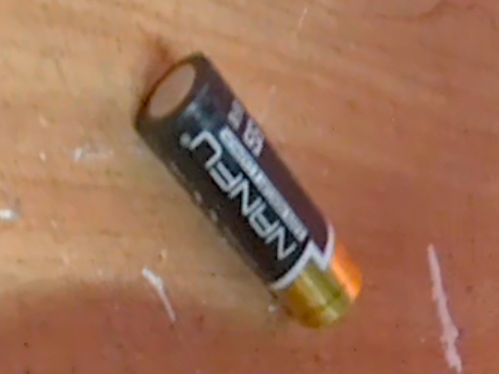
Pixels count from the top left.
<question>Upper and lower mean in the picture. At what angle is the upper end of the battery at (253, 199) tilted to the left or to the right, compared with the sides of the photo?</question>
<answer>To the left by 36°.</answer>
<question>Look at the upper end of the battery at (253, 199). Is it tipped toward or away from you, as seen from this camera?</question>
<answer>Toward me.</answer>
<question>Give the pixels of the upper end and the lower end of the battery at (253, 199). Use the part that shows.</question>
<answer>(163, 74) and (340, 317)</answer>
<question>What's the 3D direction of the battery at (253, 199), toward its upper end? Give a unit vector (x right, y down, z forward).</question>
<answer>(-0.57, -0.67, -0.47)</answer>
